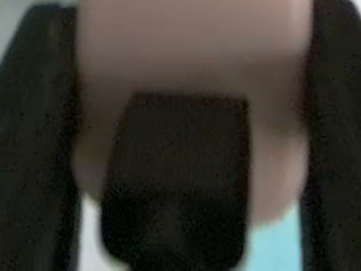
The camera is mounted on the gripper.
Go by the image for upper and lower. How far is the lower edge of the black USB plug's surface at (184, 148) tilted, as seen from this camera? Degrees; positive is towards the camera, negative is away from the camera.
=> 53
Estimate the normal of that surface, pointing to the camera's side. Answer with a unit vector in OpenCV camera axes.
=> [0.01, -0.80, -0.60]
